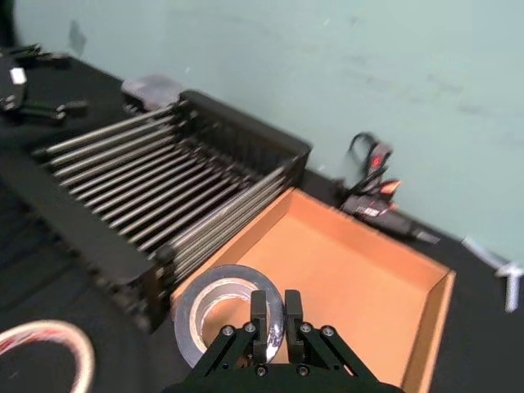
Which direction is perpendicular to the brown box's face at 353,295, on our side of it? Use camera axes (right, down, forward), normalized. x=0.13, y=-0.77, z=-0.63
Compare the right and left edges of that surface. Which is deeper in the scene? right
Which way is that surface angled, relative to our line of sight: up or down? up
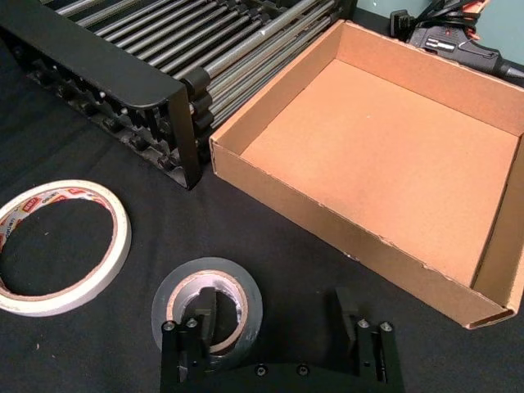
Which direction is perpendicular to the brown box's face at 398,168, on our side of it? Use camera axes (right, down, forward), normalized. x=0.03, y=-0.55, z=-0.83
